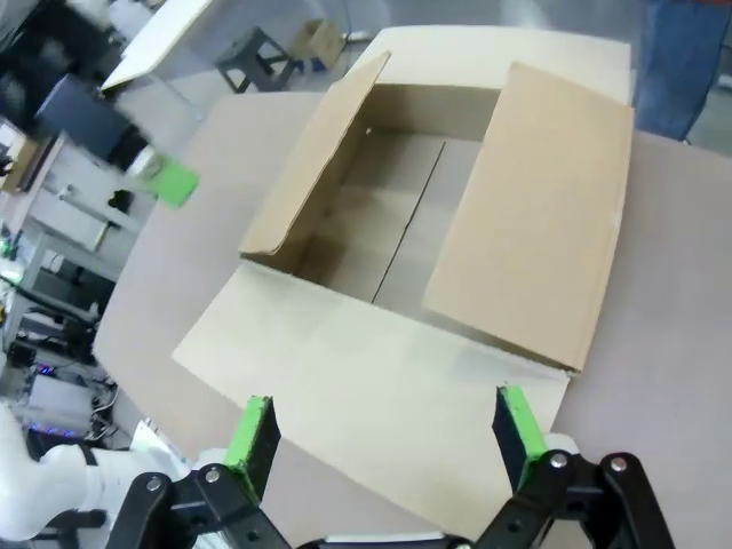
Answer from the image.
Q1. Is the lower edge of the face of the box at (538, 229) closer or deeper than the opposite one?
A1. Closer.

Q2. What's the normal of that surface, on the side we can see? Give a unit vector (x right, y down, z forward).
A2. x=-0.14, y=-0.26, z=-0.96

